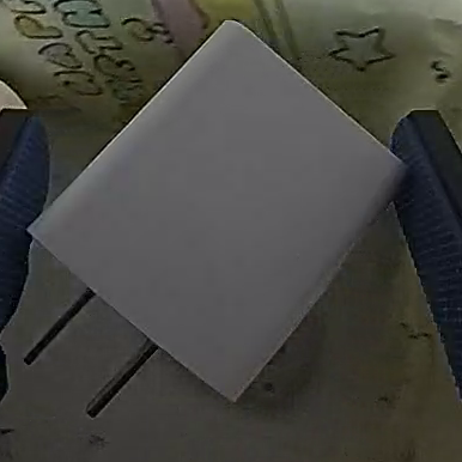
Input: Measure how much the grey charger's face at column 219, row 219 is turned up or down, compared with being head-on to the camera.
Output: up by 3 deg
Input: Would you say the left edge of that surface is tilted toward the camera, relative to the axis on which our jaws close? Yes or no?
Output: yes
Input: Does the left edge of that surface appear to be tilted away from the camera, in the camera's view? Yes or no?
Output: no
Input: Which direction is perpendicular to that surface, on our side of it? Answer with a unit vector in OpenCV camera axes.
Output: x=0.17, y=-0.03, z=-0.98
